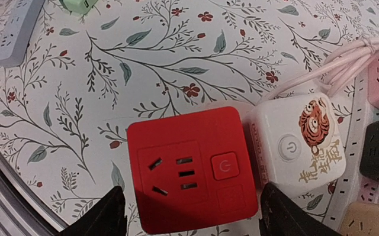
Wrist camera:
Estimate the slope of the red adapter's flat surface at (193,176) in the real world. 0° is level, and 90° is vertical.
2 degrees.
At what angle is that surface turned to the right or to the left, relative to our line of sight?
0 degrees.
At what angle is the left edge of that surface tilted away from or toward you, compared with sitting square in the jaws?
0 degrees.
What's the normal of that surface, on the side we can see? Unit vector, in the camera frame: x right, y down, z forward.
(-0.02, -0.22, -0.98)
